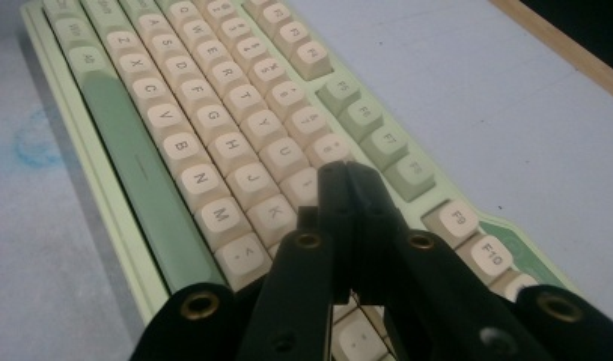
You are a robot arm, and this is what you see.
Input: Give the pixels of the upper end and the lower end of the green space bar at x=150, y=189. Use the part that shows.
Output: x=95, y=72 and x=200, y=295
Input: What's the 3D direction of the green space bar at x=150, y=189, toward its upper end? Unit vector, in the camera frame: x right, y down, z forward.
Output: (-0.54, -0.75, 0.38)
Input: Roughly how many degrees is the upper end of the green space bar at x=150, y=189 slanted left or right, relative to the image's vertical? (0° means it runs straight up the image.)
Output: Left by 25 deg.
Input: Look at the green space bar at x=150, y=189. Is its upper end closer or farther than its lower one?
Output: Farther.
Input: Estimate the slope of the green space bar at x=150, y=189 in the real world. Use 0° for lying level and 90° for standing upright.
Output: 1 deg.
